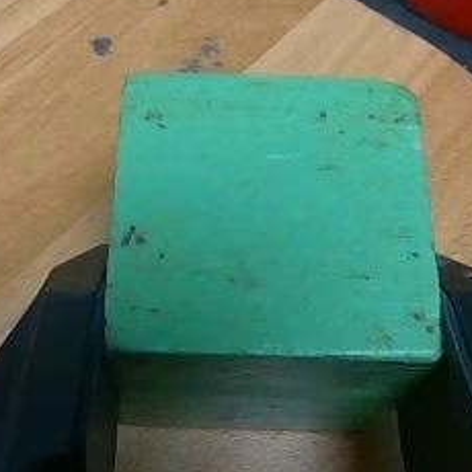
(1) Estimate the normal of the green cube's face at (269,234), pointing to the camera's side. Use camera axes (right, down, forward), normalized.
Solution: (0.07, -0.44, -0.90)
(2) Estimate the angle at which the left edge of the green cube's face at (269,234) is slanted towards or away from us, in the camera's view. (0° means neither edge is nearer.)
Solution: Towards by 7 degrees.
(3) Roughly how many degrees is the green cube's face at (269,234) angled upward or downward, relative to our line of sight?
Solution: Up by 26 degrees.
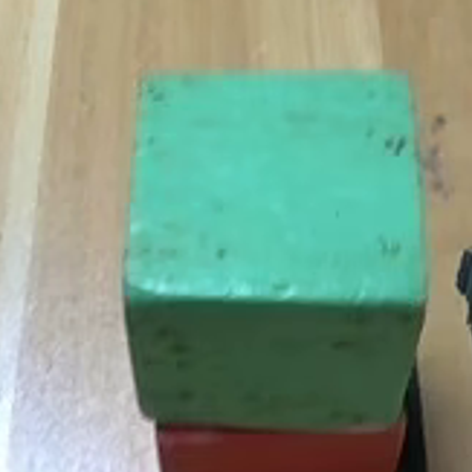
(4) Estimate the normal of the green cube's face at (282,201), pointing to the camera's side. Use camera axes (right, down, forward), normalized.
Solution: (0.03, -0.58, -0.81)
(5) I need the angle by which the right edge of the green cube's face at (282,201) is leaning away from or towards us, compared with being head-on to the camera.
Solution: Away by 4 degrees.
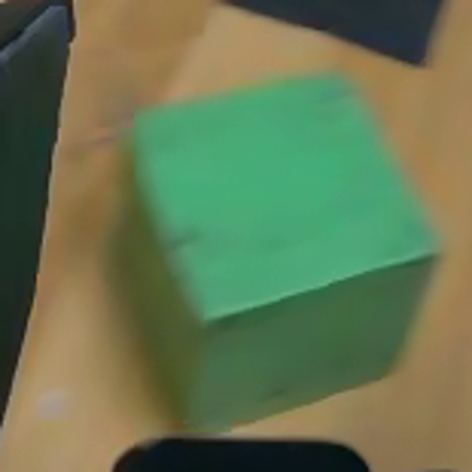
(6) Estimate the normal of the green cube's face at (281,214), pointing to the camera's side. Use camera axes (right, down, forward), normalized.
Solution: (0.08, -0.55, -0.83)
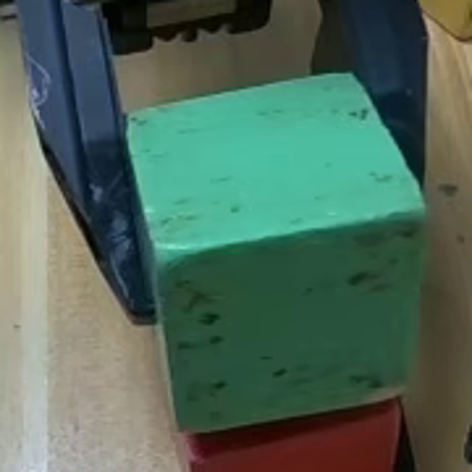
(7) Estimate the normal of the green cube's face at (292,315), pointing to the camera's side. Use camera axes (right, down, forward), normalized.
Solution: (0.17, 0.64, -0.75)
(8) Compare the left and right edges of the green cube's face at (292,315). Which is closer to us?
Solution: Left.
